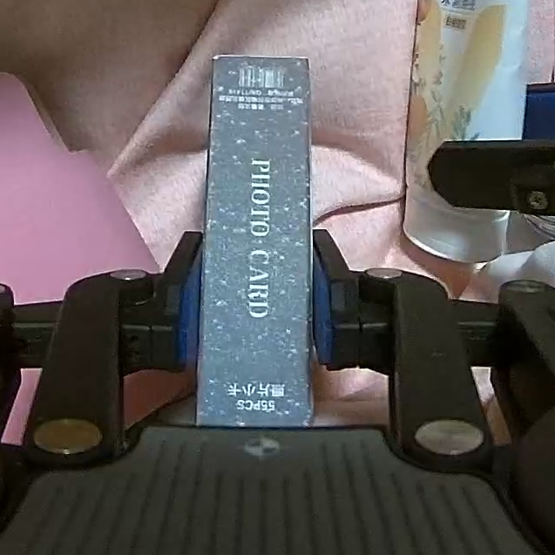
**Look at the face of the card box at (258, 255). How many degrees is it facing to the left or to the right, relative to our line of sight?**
right by 3°

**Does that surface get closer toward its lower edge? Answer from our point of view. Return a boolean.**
true

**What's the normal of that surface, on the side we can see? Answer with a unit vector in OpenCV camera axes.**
[0.07, -0.25, -0.97]

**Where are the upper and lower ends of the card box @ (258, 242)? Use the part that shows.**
(263, 56) and (253, 427)

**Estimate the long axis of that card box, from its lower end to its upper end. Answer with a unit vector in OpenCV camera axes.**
[0.01, -0.97, 0.25]

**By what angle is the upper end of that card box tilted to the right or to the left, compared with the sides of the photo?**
right by 2°

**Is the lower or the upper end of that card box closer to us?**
lower

